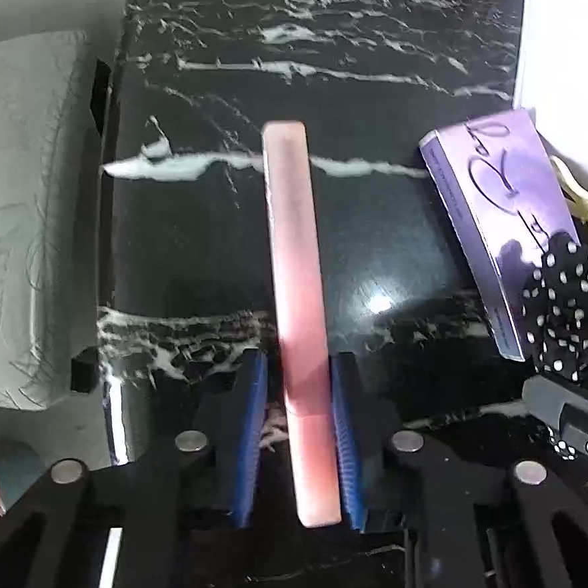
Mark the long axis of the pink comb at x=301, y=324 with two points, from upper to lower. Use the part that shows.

x=282, y=121 and x=320, y=526

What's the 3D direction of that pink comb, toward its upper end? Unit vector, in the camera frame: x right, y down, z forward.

(-0.09, -0.99, 0.06)

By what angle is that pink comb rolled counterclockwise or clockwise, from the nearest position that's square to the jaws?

Counterclockwise by 6 deg

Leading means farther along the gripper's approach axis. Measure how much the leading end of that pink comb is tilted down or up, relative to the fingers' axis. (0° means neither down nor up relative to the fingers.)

Up by 66 deg

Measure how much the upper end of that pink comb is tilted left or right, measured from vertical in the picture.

Left by 5 deg

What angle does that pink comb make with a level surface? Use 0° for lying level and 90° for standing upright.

2 deg

